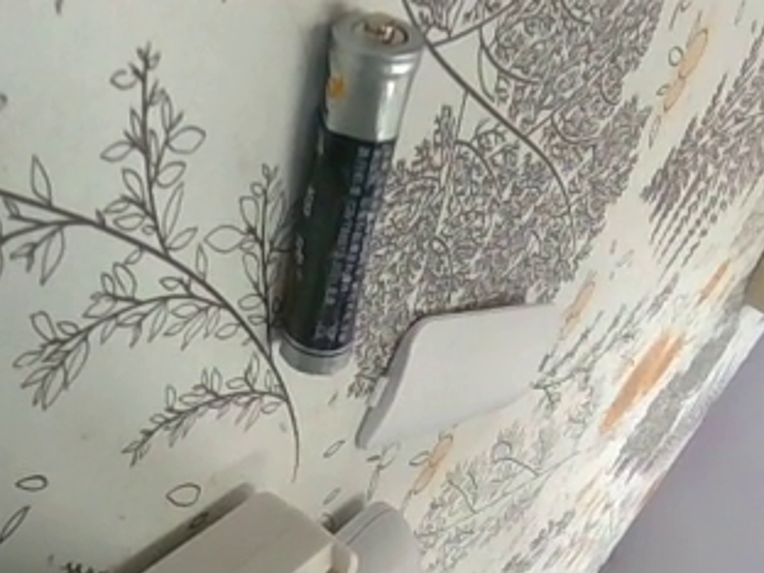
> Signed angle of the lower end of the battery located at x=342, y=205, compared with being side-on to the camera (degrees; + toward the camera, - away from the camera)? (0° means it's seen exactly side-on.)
-30
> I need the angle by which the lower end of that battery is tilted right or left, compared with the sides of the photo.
Left by 13°.
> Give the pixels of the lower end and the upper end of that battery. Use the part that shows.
x=302, y=372 and x=387, y=15
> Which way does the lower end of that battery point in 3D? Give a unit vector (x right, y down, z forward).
x=-0.23, y=0.81, z=0.54
